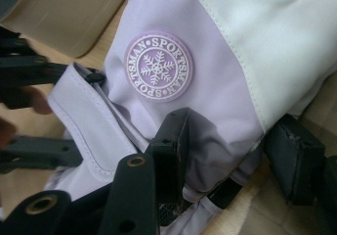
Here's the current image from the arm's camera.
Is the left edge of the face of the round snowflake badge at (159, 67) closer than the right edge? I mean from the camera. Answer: no
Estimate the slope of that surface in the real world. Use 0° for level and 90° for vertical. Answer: 35°
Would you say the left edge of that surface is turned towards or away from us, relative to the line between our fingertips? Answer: away
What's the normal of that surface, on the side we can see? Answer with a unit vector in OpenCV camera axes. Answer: [-0.35, 0.19, -0.92]
